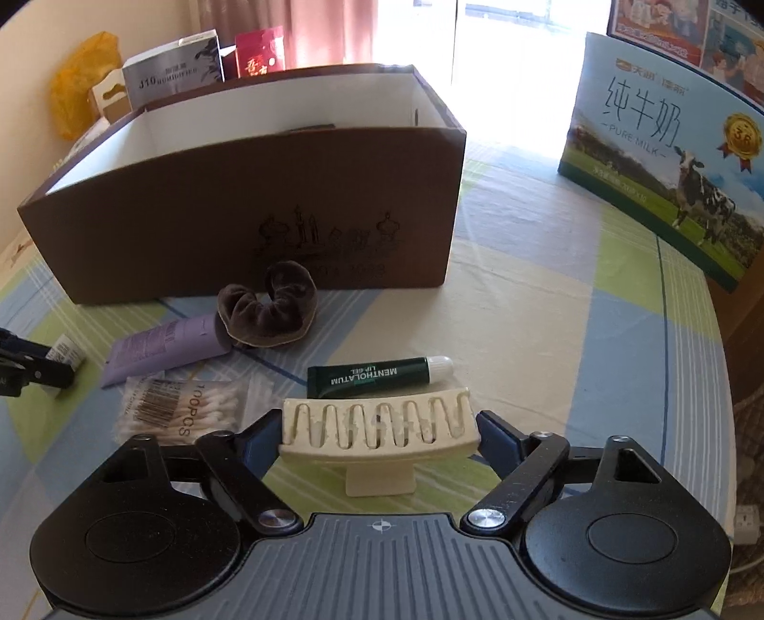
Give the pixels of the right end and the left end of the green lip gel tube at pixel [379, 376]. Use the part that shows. [453, 365] and [305, 386]
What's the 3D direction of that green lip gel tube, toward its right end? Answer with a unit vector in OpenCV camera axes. [0.99, -0.15, -0.01]
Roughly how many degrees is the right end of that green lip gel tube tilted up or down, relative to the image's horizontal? 8 degrees up
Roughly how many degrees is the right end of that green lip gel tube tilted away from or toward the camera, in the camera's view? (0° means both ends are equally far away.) 2 degrees toward the camera
